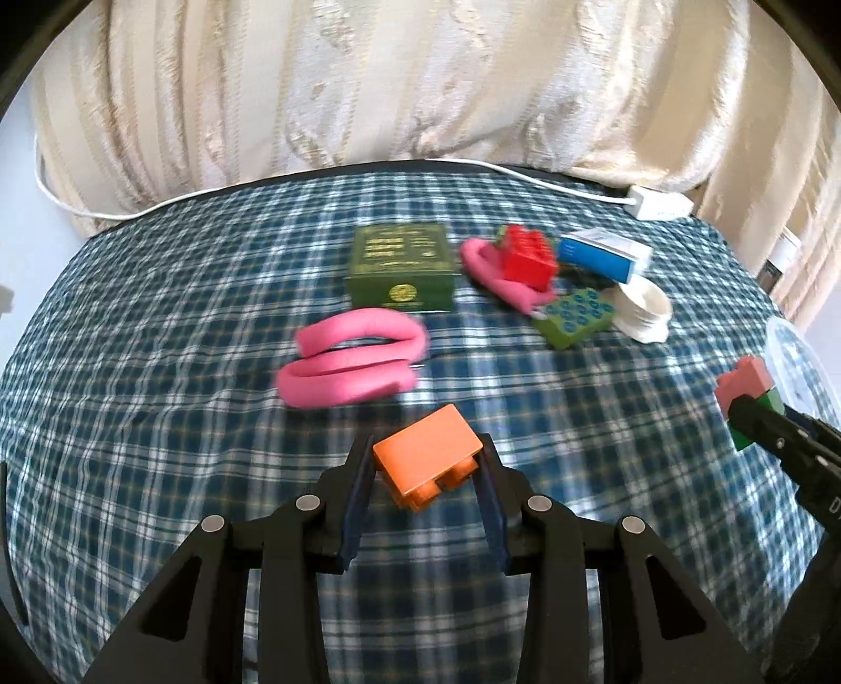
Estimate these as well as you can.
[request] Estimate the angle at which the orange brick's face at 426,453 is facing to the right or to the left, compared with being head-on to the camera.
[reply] 4 degrees right
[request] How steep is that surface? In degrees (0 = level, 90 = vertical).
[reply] 1 degree
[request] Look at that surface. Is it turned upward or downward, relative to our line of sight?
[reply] up
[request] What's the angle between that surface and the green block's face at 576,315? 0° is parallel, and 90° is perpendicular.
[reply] 2 degrees
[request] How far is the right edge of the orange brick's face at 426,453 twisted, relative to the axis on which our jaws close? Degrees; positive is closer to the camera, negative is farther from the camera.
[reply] -2
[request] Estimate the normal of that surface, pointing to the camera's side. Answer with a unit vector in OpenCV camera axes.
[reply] x=0.05, y=-0.64, z=-0.76
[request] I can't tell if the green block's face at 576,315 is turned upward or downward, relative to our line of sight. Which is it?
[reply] up
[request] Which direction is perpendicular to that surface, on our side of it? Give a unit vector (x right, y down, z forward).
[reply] x=0.03, y=-0.67, z=-0.74
